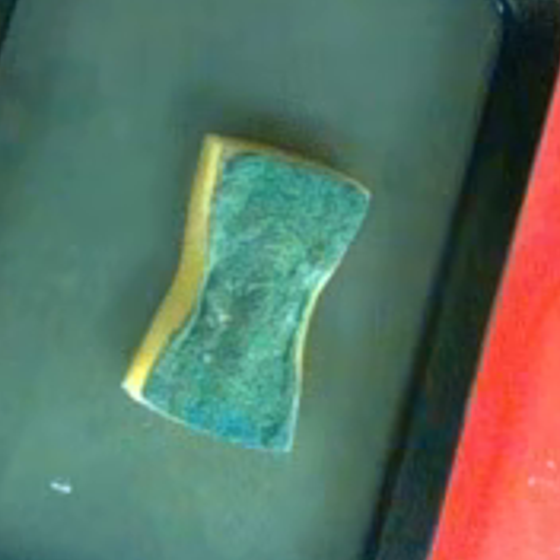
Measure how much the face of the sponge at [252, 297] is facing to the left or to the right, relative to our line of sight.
12° to the right

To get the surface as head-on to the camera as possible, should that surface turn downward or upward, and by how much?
turn it 12° upward

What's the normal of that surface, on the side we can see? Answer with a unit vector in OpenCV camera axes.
[0.23, 0.18, -0.96]

